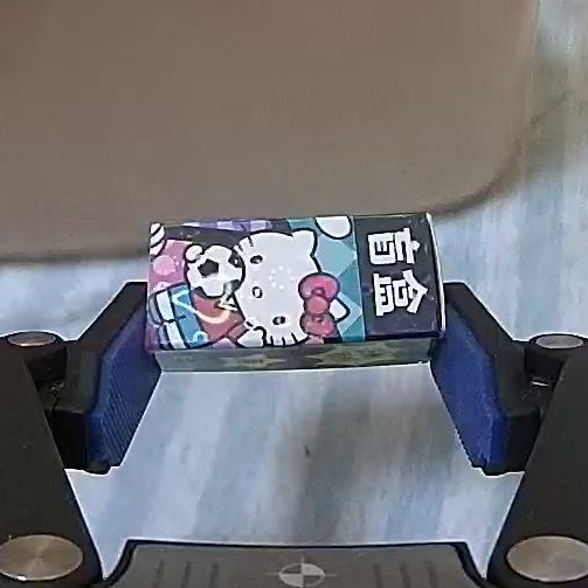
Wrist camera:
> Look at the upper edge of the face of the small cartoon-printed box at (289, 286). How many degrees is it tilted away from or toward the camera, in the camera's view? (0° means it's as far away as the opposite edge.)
26° away
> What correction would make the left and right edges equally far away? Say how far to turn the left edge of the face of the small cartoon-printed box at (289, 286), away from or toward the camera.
turn it 2° away from the camera
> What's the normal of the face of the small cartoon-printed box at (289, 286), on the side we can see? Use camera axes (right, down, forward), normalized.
(0.03, -0.43, -0.90)
